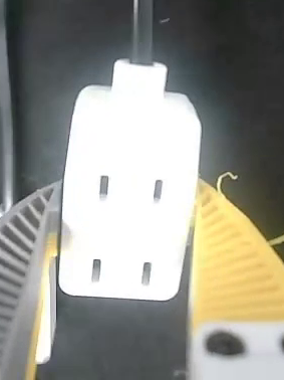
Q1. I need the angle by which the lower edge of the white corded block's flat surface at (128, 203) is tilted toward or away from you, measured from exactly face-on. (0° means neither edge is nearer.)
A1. 26 degrees away

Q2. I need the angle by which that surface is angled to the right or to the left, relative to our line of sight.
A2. 1 degree right

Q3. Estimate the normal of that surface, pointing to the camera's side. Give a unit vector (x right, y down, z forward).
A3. [0.04, 0.41, -0.91]

